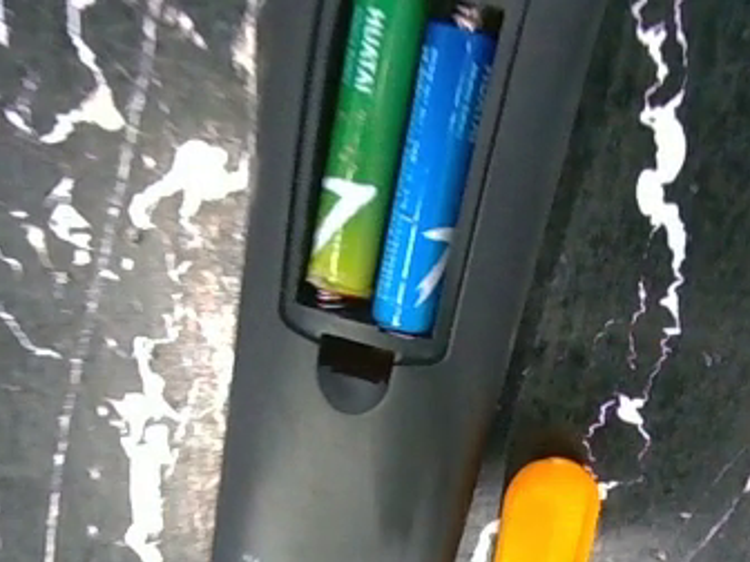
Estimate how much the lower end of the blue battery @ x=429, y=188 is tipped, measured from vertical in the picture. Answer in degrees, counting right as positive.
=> -11
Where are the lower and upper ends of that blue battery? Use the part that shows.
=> x=401, y=333 and x=460, y=25
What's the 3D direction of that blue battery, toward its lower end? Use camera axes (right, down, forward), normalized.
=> (-0.18, 0.96, 0.22)
